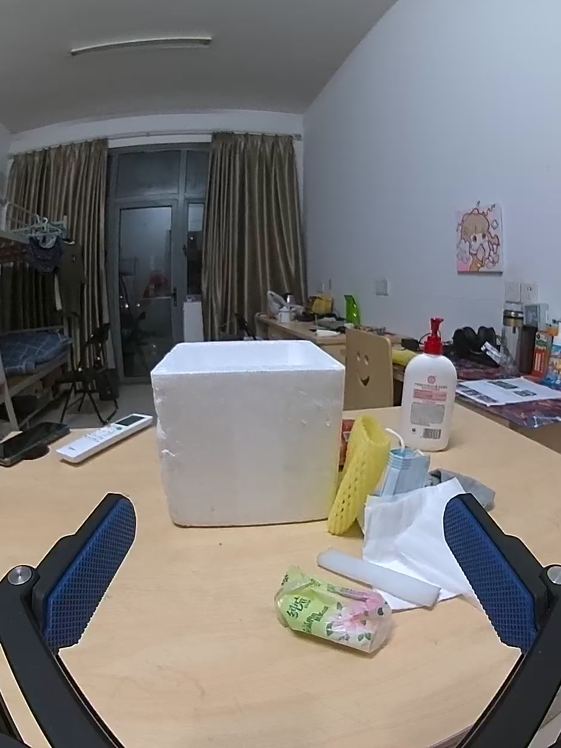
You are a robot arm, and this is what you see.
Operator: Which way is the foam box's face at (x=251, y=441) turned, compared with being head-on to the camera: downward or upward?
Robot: down
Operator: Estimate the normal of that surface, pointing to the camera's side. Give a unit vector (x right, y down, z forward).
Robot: (0.12, 0.23, -0.97)
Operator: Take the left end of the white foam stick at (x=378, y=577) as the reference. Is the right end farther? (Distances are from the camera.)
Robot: no
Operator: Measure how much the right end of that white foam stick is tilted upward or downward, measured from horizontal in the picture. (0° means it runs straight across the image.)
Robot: down by 21°
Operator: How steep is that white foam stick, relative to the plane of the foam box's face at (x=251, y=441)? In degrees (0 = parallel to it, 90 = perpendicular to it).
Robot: 45°
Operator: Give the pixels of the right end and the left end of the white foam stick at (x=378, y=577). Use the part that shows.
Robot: (x=438, y=598) and (x=319, y=553)
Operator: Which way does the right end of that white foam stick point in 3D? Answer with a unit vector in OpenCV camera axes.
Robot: (0.78, 0.14, -0.61)
